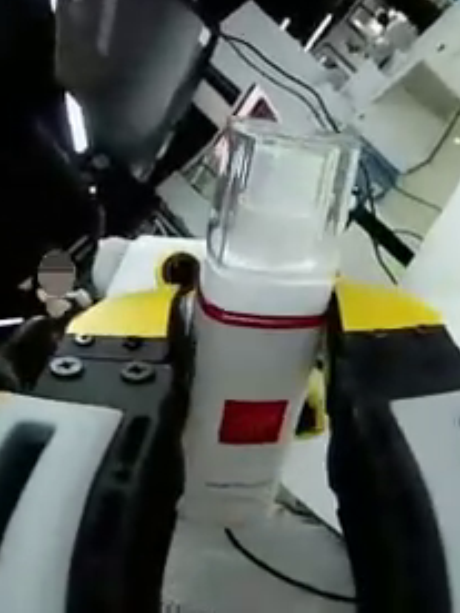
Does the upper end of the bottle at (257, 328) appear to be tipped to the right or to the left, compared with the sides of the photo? to the right
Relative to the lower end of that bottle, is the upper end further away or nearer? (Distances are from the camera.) nearer
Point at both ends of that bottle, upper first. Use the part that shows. (288, 125) and (220, 525)
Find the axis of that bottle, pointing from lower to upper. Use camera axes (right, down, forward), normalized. [0.13, -0.89, -0.43]
